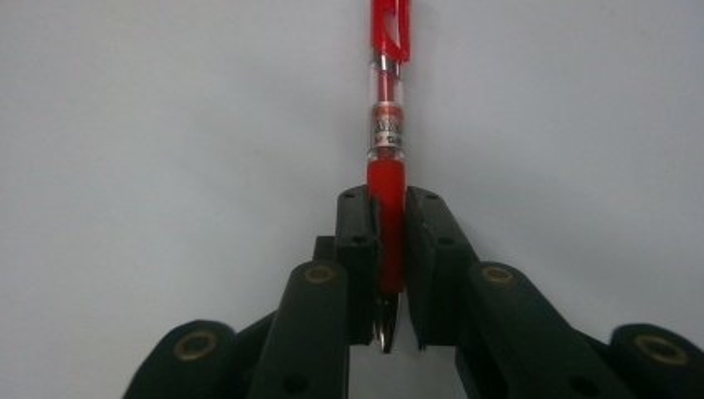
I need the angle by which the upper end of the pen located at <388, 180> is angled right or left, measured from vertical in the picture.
1 degree left
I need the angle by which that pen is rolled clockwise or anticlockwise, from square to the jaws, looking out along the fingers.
0 degrees
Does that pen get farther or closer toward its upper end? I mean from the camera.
farther
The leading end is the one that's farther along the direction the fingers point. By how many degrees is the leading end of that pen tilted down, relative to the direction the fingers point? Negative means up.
-61
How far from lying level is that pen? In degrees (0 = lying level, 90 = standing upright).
6 degrees
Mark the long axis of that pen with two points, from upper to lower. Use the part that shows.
<384, 0> and <392, 351>
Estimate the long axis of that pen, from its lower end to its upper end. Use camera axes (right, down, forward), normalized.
x=0.00, y=-0.98, z=0.20
